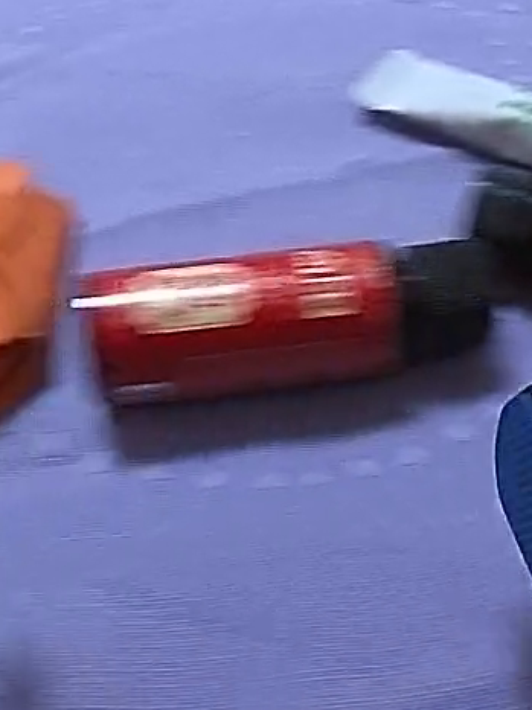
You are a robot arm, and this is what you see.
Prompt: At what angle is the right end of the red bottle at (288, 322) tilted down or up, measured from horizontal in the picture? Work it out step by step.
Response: Ends: right (495, 292); left (80, 347)
Result: 8 degrees up

